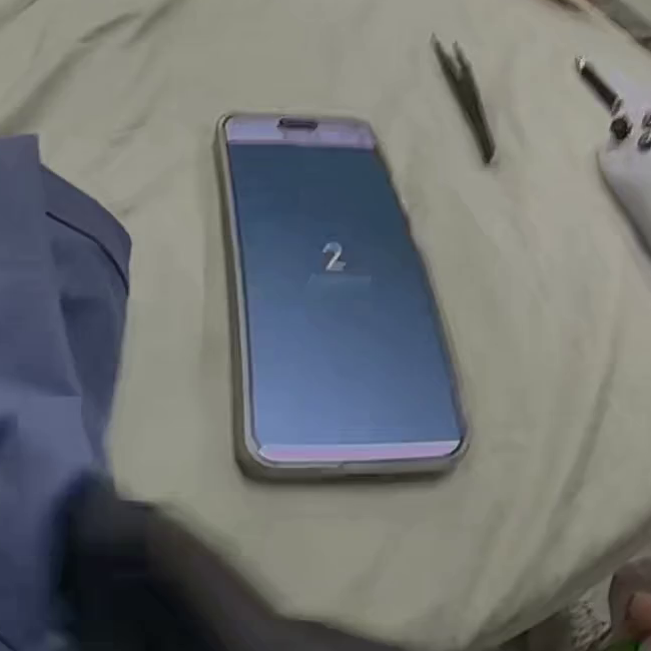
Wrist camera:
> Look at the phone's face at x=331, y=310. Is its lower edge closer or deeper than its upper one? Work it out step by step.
Normal (right, down, forward): x=0.31, y=-0.54, z=-0.78
Result: closer
